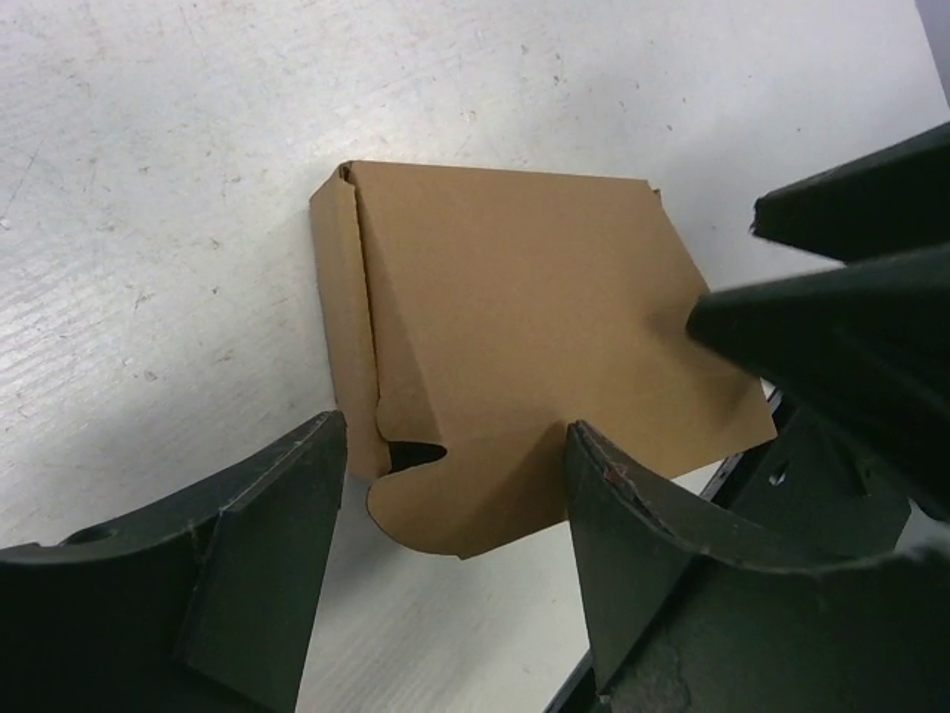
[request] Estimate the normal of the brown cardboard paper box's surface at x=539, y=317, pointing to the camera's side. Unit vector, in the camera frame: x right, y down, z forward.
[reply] [0.43, -0.42, -0.80]
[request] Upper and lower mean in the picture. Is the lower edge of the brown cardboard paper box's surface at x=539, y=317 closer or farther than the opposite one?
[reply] closer
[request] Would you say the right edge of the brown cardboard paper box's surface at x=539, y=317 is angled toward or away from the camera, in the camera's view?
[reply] away
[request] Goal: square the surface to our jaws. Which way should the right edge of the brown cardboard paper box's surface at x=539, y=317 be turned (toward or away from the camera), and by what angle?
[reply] turn it toward the camera by 26°
